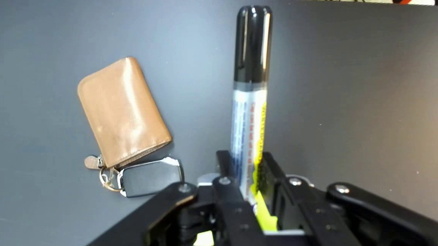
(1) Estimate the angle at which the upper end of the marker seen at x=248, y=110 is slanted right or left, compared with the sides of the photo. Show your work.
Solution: Ends: upper x=254, y=5; lower x=243, y=207
Result: right by 3°
